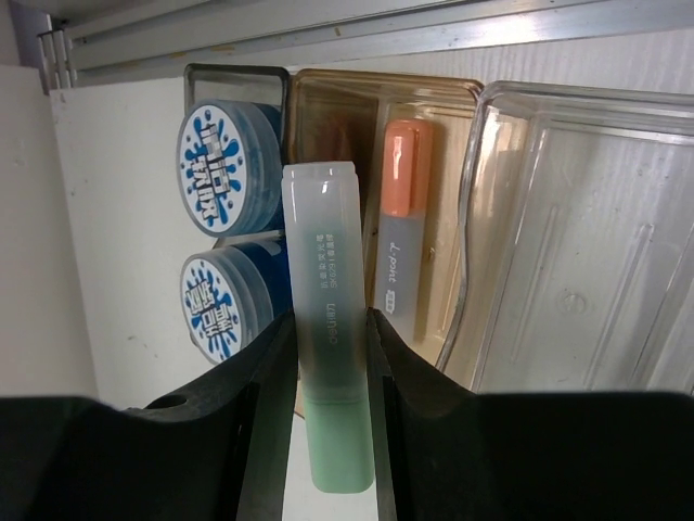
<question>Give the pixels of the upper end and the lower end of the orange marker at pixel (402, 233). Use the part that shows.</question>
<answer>(408, 119) and (395, 342)</answer>
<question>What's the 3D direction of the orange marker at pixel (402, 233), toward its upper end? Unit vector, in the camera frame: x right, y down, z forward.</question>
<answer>[0.02, -0.95, -0.31]</answer>
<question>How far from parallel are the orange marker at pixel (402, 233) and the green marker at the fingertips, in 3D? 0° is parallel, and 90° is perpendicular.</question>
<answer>8 deg</answer>
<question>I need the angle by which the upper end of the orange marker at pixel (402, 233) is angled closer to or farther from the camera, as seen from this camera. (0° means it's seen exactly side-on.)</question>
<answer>Closer to the camera by 15 deg</answer>
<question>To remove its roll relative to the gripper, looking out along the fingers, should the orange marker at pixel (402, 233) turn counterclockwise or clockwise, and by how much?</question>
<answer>Turn it counterclockwise by 2 deg</answer>
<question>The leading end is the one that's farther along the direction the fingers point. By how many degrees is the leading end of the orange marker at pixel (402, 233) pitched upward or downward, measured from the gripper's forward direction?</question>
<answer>Upward by 59 deg</answer>
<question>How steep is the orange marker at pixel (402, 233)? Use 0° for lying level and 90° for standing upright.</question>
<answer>3 deg</answer>
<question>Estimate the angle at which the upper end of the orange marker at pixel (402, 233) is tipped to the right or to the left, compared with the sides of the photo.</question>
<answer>To the right by 3 deg</answer>
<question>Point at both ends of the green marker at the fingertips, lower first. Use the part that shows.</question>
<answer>(342, 494) and (316, 162)</answer>
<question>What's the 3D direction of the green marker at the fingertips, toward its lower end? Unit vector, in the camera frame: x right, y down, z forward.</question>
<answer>[0.06, 0.98, 0.20]</answer>
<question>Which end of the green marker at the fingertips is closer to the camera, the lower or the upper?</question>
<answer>The upper end</answer>
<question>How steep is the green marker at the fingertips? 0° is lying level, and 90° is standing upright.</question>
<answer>0 deg</answer>
